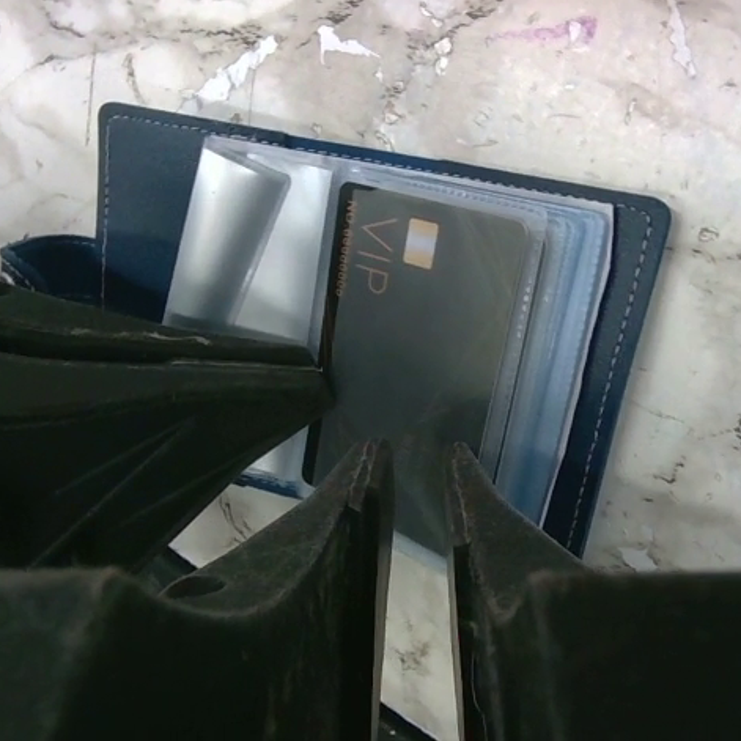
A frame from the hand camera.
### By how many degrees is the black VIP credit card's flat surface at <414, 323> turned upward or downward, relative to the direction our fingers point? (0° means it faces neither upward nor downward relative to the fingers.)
40° upward

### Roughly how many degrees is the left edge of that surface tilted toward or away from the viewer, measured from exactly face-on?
25° away from the viewer

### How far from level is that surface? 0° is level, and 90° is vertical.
3°

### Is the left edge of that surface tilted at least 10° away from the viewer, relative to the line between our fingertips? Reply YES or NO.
YES

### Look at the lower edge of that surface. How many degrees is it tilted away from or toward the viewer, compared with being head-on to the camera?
6° away from the viewer

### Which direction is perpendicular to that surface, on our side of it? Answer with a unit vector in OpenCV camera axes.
x=-0.48, y=0.16, z=-0.86

